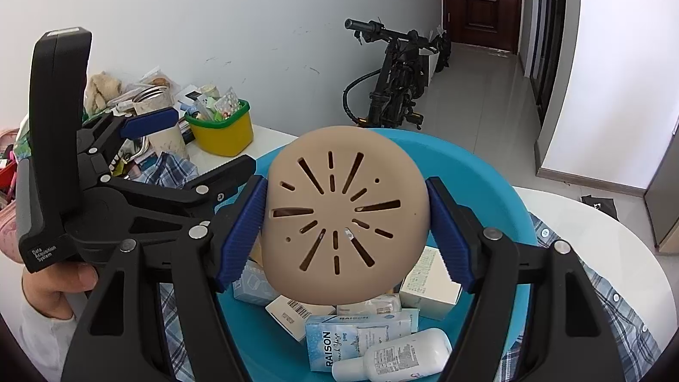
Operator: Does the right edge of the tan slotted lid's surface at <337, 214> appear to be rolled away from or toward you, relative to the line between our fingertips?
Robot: toward me
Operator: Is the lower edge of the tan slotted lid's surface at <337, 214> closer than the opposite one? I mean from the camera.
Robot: yes
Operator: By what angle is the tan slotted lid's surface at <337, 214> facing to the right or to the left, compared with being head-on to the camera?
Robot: to the left by 9°
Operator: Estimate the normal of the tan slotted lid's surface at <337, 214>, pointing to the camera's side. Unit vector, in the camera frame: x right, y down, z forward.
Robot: (-0.15, -0.27, -0.95)
